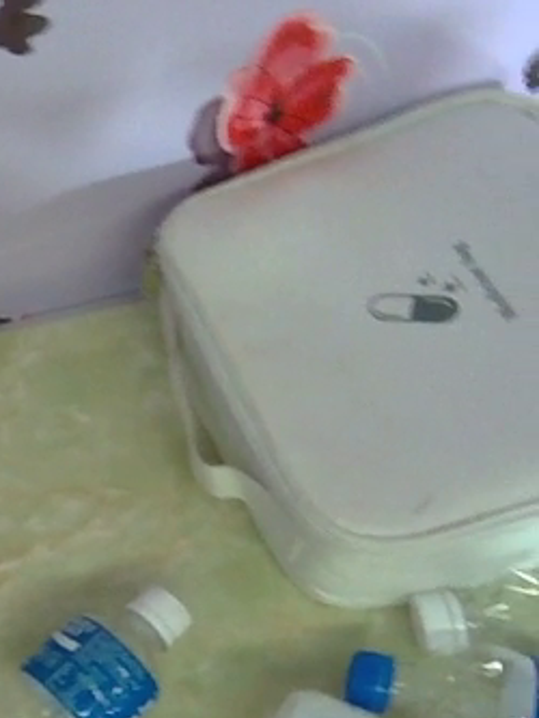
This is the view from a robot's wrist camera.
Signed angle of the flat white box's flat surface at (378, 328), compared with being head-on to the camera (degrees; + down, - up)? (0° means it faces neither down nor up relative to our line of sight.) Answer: -36
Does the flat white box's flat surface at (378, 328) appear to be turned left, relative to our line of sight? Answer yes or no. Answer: no
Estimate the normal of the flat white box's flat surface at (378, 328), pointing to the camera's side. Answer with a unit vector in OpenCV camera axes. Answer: (0.09, -0.57, -0.82)
